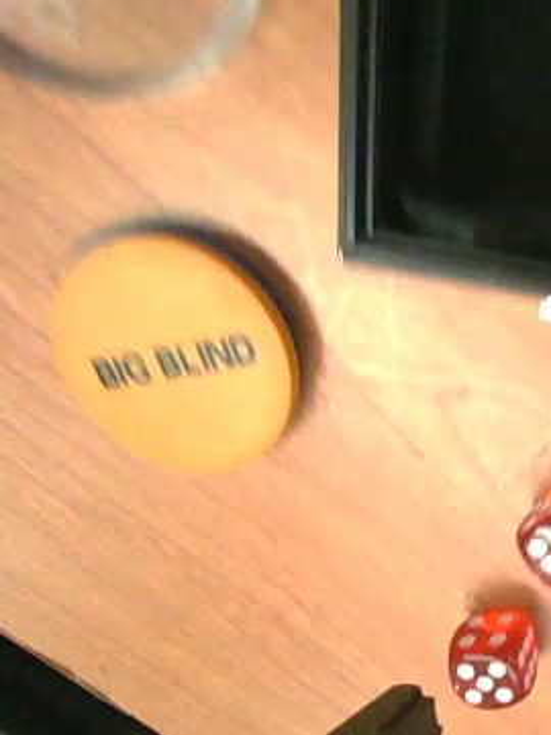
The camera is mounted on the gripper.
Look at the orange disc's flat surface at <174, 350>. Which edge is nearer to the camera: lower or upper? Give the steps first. Normal (right, down, forward): [-0.45, 0.32, -0.83]
Result: upper
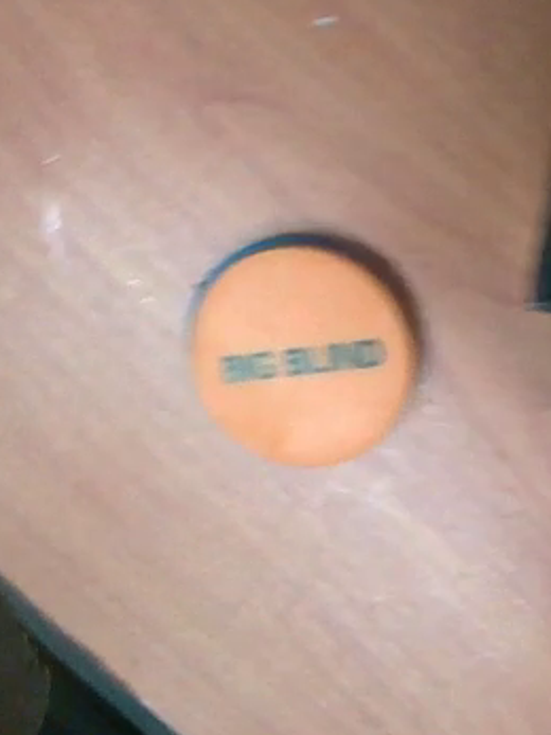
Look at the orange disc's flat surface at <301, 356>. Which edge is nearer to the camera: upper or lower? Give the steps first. Normal (right, down, forward): [-0.27, 0.26, -0.93]
Result: upper
